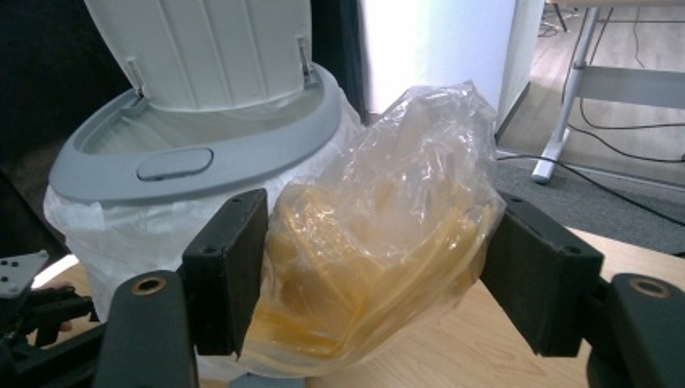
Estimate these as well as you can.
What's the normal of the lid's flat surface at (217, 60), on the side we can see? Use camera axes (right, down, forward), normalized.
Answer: [0.08, 0.58, -0.81]
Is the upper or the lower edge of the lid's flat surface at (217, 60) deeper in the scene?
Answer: the lower edge
